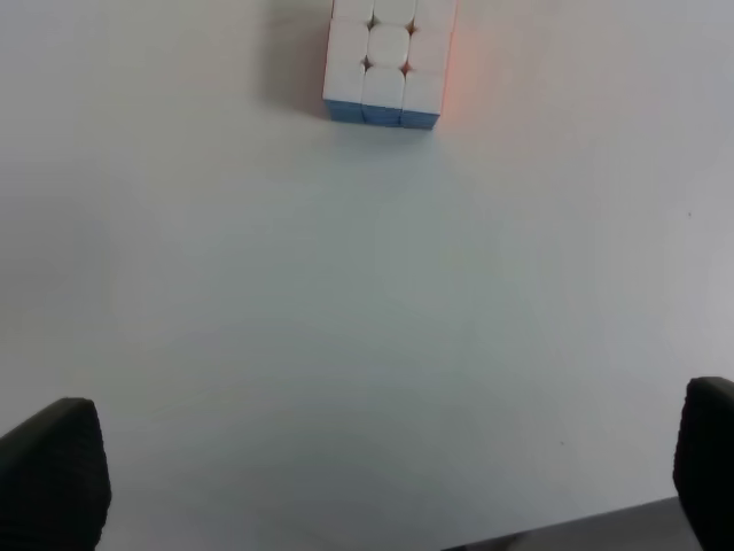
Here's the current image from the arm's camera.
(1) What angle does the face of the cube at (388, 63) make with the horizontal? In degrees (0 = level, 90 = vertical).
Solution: 0 degrees.
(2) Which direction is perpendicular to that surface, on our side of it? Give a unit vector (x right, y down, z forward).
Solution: x=-0.01, y=0.06, z=-1.00
